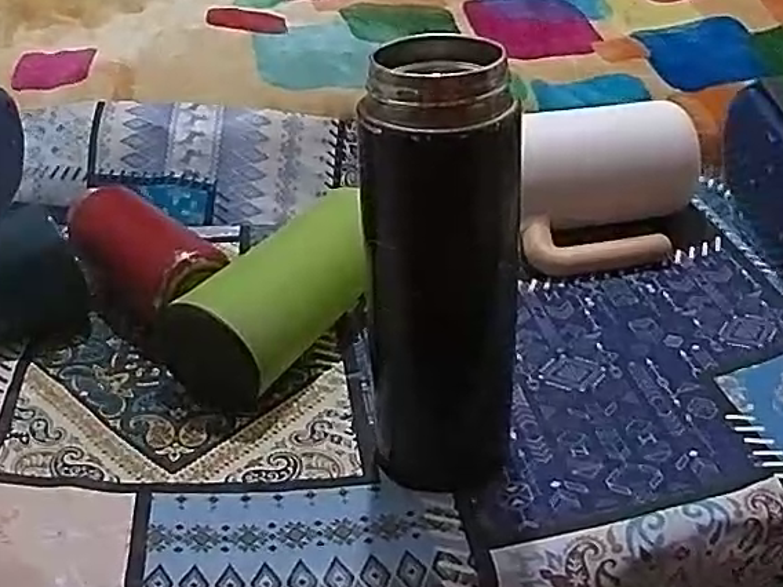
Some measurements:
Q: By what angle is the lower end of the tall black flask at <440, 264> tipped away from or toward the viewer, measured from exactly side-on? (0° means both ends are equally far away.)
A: 33 deg away
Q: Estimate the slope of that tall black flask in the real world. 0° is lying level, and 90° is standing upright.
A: 89 deg
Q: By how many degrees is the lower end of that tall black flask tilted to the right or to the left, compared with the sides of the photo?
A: 0 deg
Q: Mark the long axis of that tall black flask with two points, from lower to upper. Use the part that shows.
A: <437, 489> and <439, 35>
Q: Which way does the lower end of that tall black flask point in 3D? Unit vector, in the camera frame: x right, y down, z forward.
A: (0.02, 0.85, 0.53)
